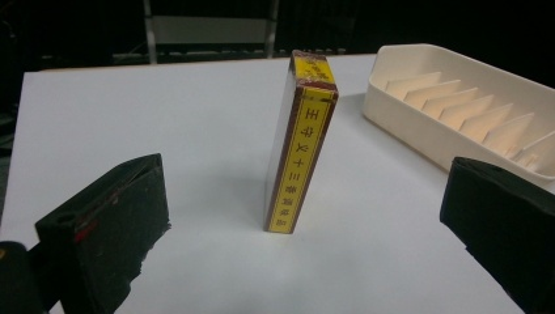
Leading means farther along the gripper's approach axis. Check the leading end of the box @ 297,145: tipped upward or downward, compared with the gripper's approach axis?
down
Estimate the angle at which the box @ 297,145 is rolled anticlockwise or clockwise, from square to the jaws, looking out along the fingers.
10° clockwise
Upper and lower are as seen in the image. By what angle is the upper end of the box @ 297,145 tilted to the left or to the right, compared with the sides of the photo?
13° right
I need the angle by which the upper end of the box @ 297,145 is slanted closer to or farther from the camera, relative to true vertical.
3° farther
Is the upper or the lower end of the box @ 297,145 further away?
lower
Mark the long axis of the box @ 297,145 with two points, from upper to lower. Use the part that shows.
319,54 and 276,233
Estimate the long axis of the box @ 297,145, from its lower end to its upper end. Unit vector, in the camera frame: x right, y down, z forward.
(0.16, -0.82, -0.55)
